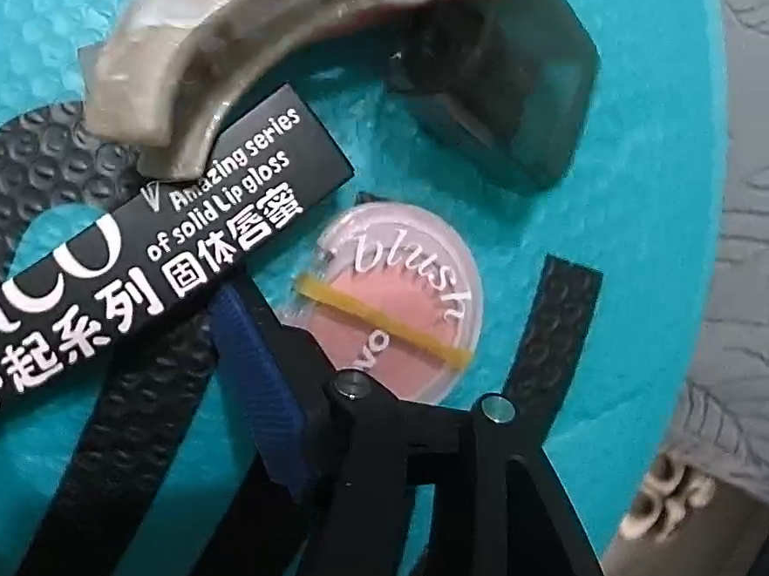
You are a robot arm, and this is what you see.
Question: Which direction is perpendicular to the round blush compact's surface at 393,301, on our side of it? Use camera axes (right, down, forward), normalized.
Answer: [0.27, 0.19, -0.94]

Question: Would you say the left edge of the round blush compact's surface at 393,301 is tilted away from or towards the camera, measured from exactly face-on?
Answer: Towards

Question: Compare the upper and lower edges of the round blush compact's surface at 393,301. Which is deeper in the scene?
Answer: Lower

